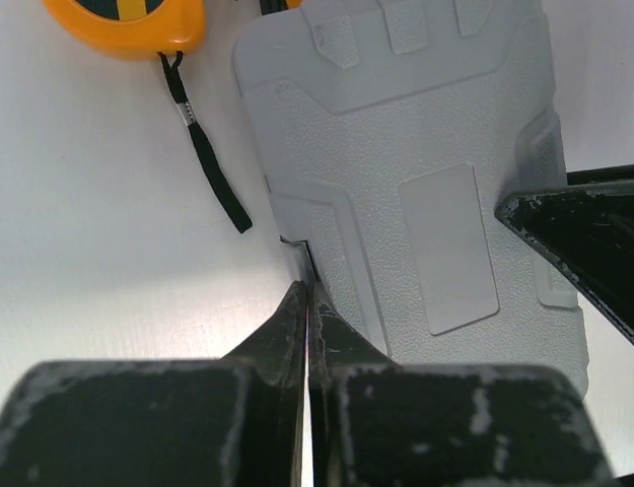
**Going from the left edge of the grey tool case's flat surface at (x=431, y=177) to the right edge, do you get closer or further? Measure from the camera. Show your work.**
Normal (right, down, forward): x=0.20, y=0.19, z=-0.96
Result: further

